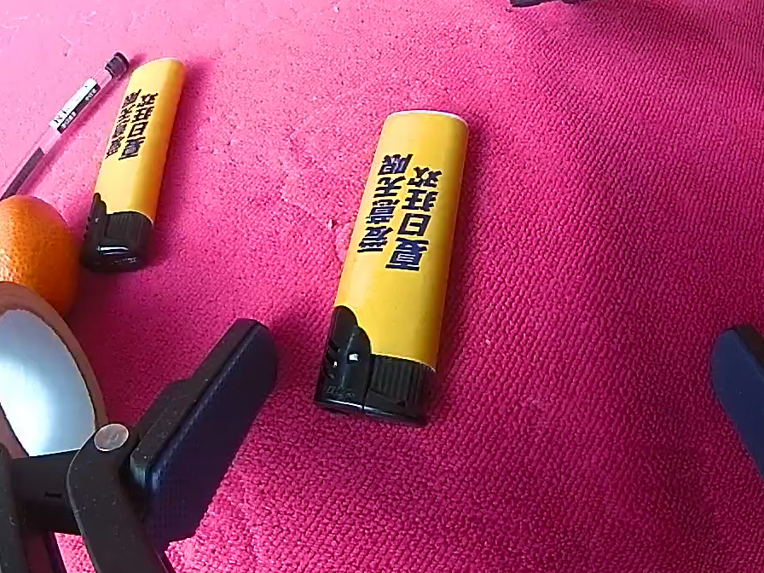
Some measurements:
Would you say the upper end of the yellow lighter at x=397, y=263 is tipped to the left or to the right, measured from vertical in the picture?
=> Right
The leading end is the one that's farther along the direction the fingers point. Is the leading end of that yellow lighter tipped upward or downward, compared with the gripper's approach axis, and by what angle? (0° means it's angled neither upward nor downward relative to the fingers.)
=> Up by 40 deg
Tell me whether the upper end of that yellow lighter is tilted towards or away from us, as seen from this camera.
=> Away
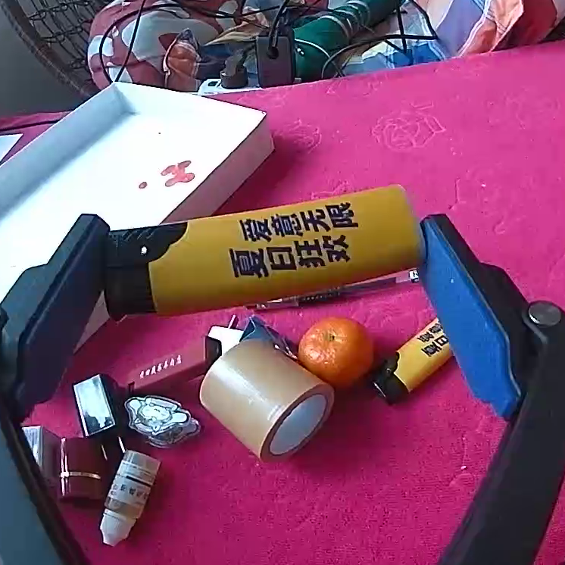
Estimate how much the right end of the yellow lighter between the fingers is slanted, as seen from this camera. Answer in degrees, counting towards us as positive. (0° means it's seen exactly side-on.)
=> -9
